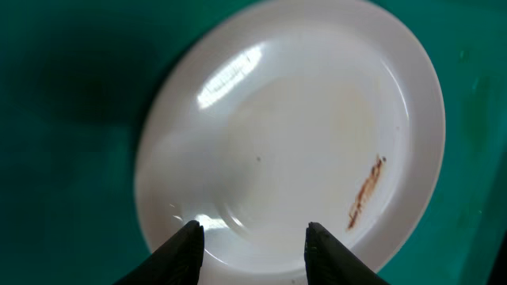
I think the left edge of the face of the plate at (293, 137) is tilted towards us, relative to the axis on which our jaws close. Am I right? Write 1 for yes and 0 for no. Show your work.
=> Normal (right, down, forward): (0.31, 0.26, -0.92)
Line between the fingertips: (1.00, 0.01, 0.00)
Result: 1
